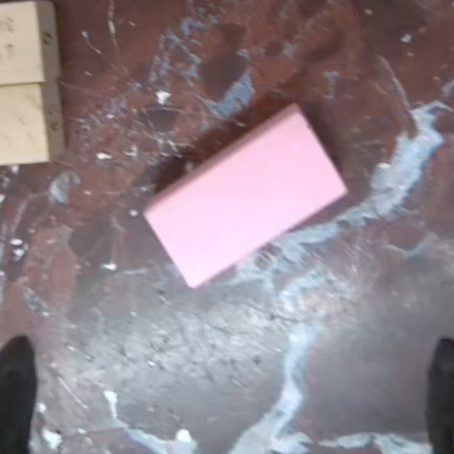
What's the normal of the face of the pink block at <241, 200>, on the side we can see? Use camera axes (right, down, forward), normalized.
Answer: (-0.07, 0.40, -0.92)
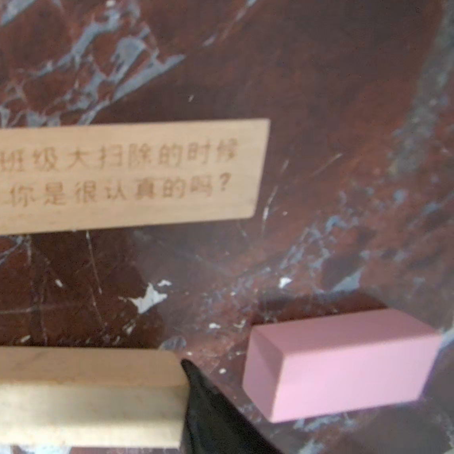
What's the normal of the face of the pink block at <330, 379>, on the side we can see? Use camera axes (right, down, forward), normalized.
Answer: (0.57, 0.32, -0.76)
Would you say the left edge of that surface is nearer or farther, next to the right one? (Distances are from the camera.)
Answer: Nearer.
